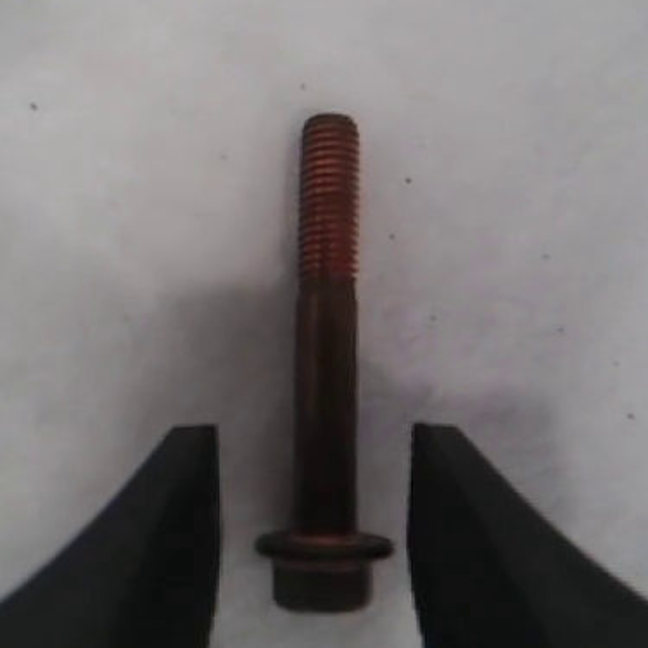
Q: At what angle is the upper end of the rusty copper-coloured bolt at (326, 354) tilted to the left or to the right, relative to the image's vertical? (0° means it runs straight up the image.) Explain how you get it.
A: Ends: upper (329, 114); lower (324, 611)
Result: Right by 1°
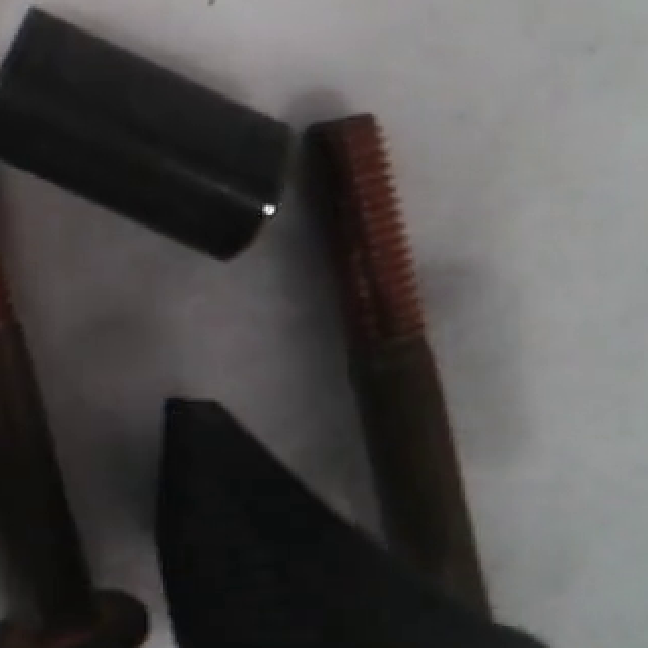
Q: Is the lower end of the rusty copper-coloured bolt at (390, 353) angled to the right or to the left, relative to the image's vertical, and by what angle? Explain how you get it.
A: Ends: lower (446, 612); upper (341, 118)
Result: Right by 12°
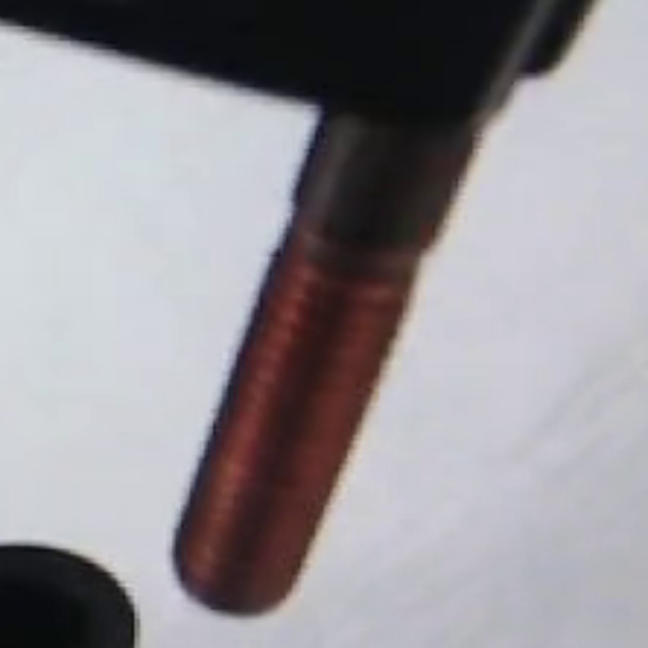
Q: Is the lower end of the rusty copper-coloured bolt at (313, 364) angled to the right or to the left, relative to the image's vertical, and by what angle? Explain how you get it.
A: Ends: lower (217, 609); upper (415, 107)
Result: Left by 22°
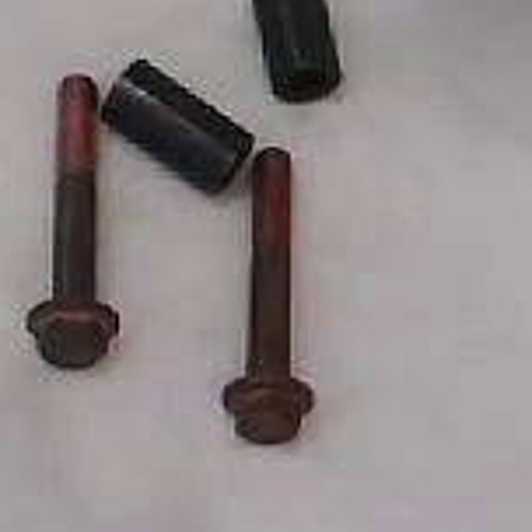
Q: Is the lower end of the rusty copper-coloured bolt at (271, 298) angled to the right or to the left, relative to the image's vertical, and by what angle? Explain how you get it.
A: Ends: lower (267, 446); upper (274, 152)
Result: Left by 1°
